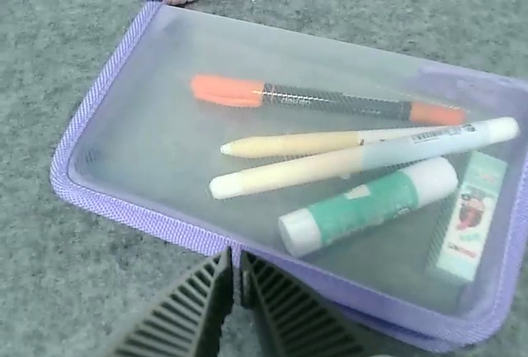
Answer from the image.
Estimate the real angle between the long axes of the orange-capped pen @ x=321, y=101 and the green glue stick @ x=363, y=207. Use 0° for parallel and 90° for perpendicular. 31 degrees
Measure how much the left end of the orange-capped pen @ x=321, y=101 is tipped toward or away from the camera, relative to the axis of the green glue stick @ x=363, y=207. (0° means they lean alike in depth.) Away from the camera by 17 degrees
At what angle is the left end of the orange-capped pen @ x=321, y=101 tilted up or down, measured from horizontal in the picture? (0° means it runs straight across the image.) Up by 7 degrees
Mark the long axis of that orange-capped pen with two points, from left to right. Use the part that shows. x=190, y=86 and x=465, y=118
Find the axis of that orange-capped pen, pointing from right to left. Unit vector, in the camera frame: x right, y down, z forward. x=-0.99, y=-0.13, z=0.07
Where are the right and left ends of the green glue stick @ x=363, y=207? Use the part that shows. x=454, y=169 and x=282, y=240
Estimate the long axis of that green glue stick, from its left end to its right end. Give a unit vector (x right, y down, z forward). x=0.92, y=-0.36, z=0.15
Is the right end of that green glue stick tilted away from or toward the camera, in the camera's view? Away from the camera
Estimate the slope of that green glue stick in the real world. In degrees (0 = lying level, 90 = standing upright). 1 degree
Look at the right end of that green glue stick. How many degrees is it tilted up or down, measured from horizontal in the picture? Up by 22 degrees
